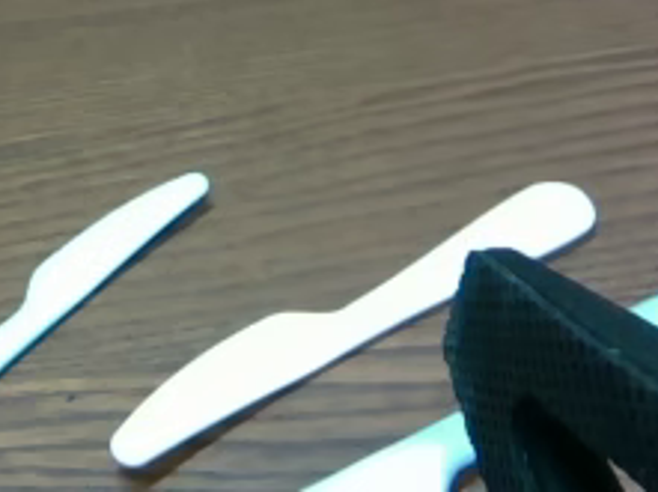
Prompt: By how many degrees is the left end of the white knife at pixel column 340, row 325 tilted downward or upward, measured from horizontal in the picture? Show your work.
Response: Ends: left column 108, row 445; right column 587, row 196
Result: Down by 28°.

